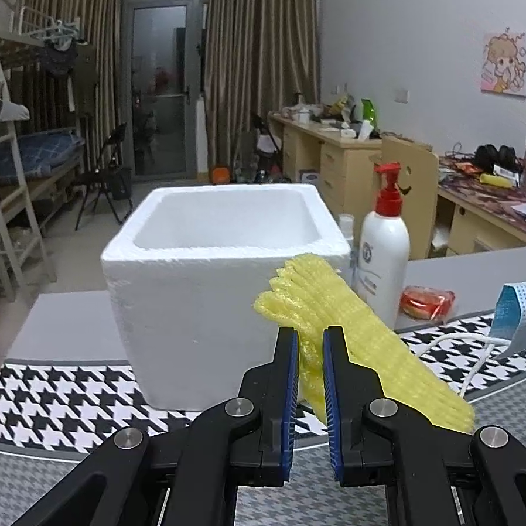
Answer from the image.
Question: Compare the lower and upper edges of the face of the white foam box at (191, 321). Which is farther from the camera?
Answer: Lower.

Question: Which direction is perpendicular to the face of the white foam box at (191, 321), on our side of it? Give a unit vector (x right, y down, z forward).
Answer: x=0.04, y=0.49, z=-0.87

